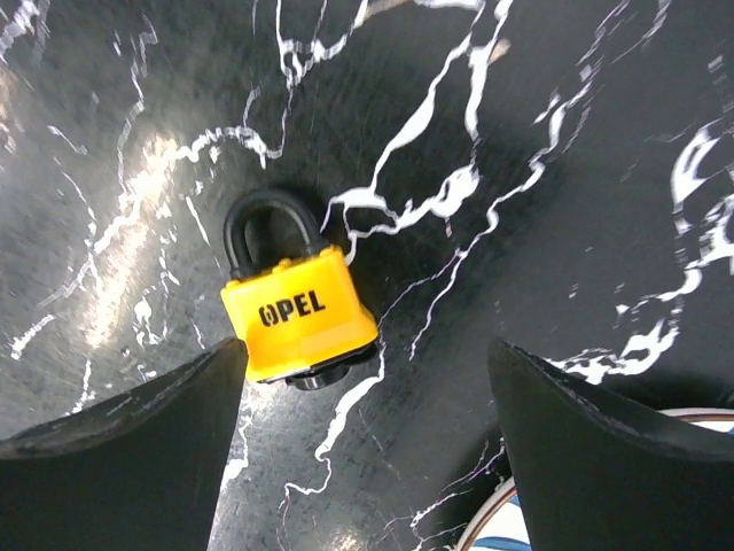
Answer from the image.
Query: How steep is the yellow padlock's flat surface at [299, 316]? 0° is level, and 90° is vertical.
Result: 14°
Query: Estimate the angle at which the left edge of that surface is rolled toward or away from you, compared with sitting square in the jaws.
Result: 5° toward me
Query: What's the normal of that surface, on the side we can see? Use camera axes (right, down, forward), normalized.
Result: x=0.08, y=0.05, z=-1.00
